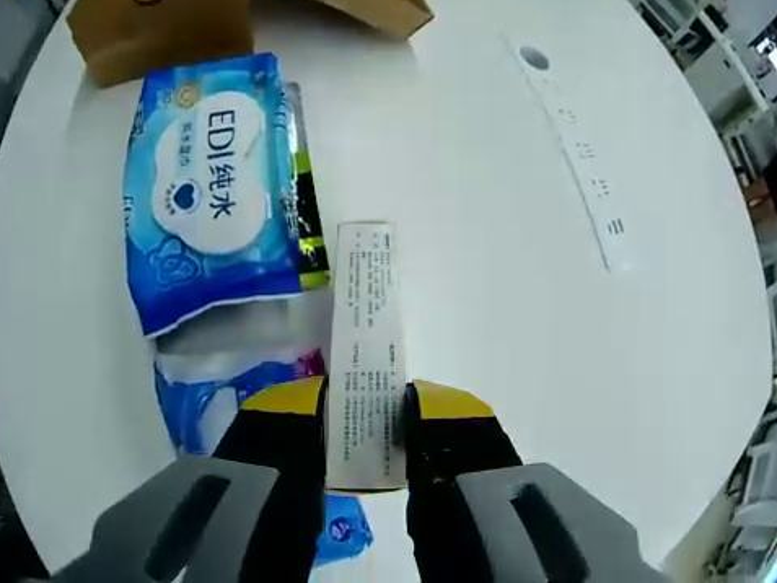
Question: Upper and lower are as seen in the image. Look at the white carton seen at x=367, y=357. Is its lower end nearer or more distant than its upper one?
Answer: Nearer

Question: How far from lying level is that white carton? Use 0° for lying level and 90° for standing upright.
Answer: 22°

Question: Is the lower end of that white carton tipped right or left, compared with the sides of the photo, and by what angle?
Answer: 0°

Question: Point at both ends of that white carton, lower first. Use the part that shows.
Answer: x=366, y=491 and x=367, y=222

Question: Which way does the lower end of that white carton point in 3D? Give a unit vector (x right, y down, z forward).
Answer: [0.03, 0.85, -0.53]

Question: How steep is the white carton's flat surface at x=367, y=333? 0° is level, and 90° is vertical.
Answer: 23°

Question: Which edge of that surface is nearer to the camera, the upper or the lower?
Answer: The lower edge

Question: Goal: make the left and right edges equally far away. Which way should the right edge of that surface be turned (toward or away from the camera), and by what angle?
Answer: Turn it toward the camera by 3°

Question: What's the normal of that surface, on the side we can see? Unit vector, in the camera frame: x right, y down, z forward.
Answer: [0.09, -0.51, -0.85]

